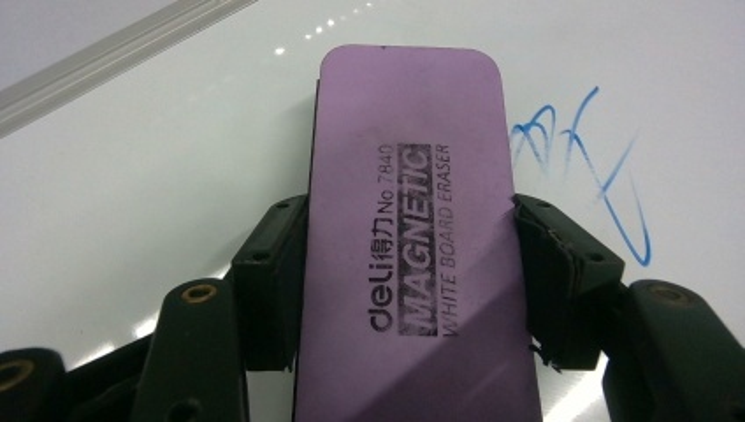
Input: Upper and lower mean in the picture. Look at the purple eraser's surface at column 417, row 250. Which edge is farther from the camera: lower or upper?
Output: Upper.
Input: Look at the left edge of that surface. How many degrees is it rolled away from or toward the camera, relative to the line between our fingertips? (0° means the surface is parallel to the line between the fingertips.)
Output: 1 degree toward.
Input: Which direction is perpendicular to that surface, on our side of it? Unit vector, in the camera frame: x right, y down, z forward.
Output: x=0.02, y=-0.31, z=-0.95
